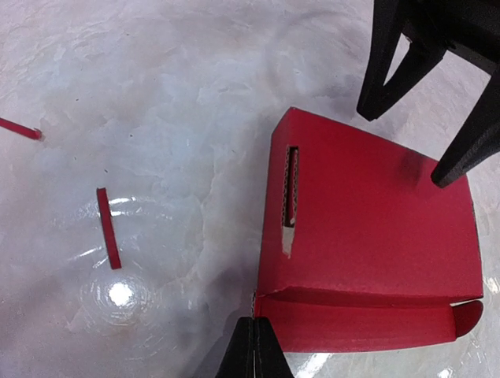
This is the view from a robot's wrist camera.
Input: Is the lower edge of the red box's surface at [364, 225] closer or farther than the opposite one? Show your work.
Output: Normal (right, down, forward): [0.21, -0.40, -0.89]
Result: closer
